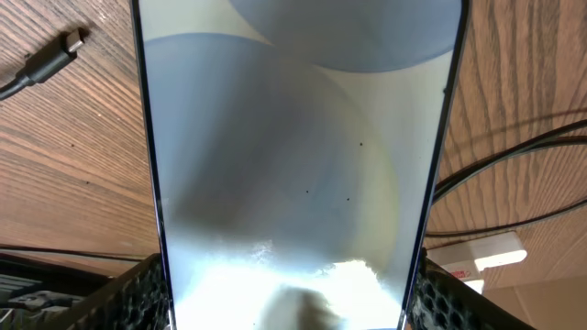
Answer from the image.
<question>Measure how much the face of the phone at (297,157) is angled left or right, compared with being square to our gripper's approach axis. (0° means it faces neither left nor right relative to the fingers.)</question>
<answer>0°</answer>
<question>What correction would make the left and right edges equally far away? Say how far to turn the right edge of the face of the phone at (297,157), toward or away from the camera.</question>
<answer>Turn it toward the camera by 1°</answer>
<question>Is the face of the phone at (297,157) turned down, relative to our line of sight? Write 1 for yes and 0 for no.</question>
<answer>1</answer>
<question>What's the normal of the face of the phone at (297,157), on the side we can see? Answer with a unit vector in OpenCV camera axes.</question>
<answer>[0.00, 0.30, -0.96]</answer>
